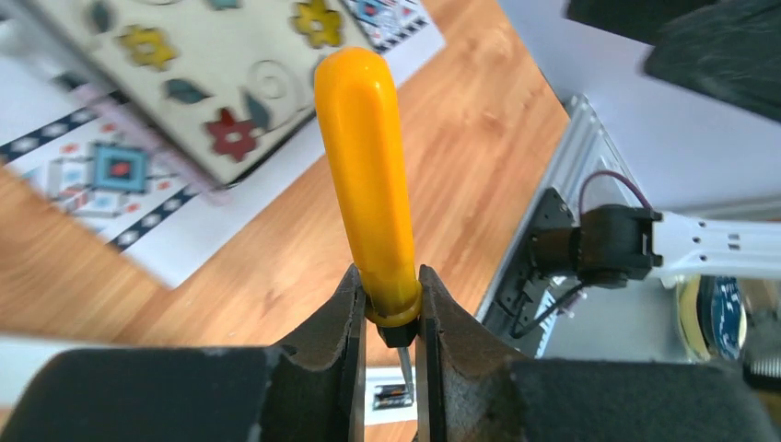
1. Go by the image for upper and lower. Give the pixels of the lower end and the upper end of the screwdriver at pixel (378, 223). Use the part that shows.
(409, 397) and (347, 47)
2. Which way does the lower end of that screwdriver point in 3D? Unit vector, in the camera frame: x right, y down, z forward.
[0.11, 0.73, 0.67]
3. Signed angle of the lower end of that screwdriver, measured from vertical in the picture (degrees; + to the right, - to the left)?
10
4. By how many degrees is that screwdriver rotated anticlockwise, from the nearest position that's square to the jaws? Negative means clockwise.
7
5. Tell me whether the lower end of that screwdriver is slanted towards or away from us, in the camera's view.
Away.
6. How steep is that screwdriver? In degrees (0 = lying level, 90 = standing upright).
35 degrees.
